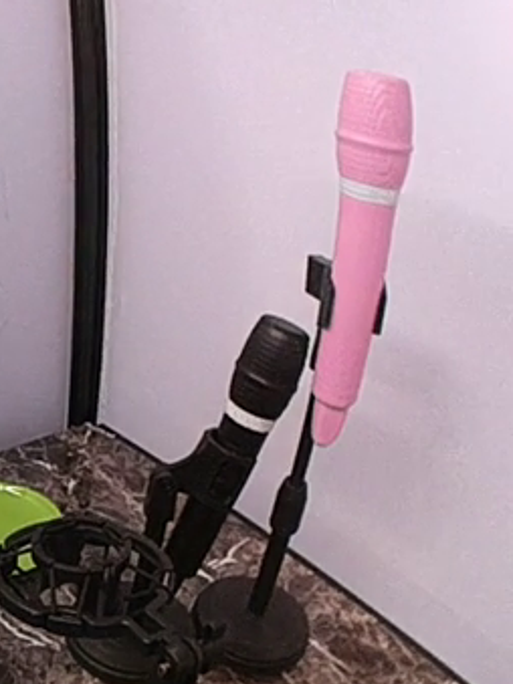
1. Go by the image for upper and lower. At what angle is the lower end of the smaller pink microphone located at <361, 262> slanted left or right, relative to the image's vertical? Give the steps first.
Ends: lower <321, 445>; upper <381, 73>
Result: 9 degrees left
